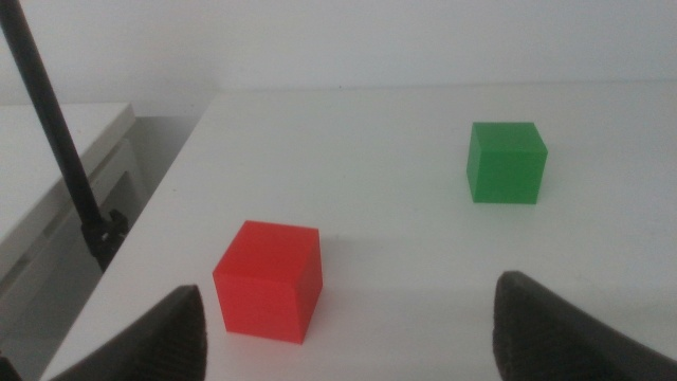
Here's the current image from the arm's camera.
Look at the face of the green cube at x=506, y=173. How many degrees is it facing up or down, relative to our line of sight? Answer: down by 30°
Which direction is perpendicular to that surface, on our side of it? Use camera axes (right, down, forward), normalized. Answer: [-0.12, 0.52, -0.84]
